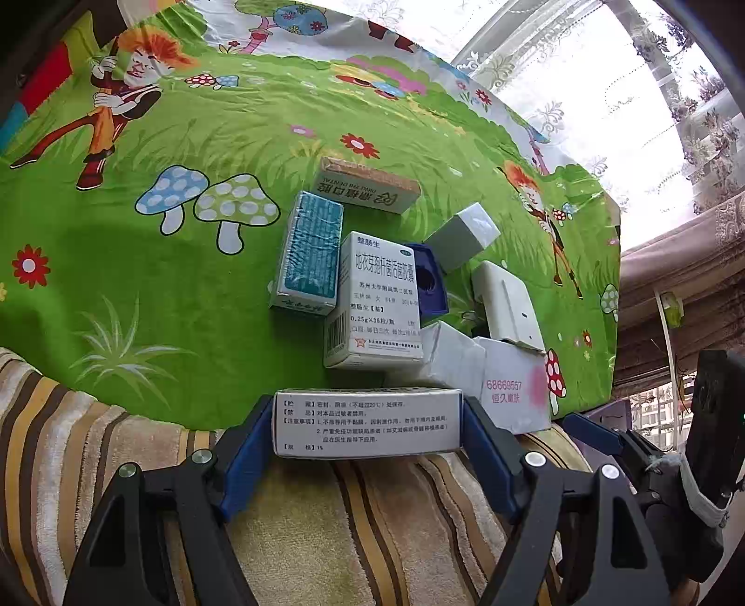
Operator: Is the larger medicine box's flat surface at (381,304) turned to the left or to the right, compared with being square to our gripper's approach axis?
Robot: To the right
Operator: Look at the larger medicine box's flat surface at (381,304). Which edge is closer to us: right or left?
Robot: The left edge
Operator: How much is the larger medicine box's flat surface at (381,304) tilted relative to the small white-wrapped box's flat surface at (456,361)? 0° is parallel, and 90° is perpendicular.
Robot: 2 degrees
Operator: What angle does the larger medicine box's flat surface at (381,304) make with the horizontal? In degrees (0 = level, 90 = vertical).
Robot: 1 degree
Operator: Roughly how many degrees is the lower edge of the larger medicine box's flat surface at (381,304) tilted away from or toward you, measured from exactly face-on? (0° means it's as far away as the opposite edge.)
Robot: Toward me by 23 degrees
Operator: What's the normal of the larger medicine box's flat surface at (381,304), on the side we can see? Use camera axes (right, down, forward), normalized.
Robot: x=0.45, y=-0.35, z=-0.82
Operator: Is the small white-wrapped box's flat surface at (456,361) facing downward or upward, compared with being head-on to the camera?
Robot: Upward
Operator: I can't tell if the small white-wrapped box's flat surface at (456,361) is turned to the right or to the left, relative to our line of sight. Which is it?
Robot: To the right
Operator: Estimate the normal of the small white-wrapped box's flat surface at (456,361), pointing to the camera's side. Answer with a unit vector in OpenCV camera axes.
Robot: x=0.45, y=-0.32, z=-0.84
